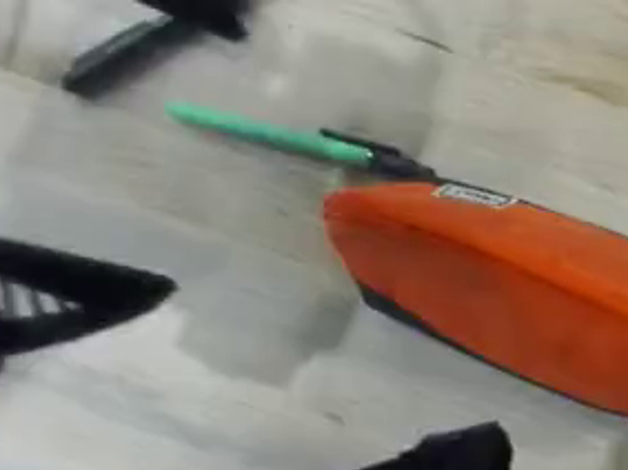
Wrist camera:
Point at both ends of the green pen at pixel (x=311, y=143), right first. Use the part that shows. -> (x=439, y=173) and (x=165, y=109)
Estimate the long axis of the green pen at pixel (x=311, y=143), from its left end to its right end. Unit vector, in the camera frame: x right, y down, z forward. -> x=0.88, y=0.19, z=-0.44
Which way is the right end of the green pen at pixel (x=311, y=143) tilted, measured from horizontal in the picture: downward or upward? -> Down.
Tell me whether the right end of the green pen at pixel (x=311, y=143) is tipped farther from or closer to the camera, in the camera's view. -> Closer.
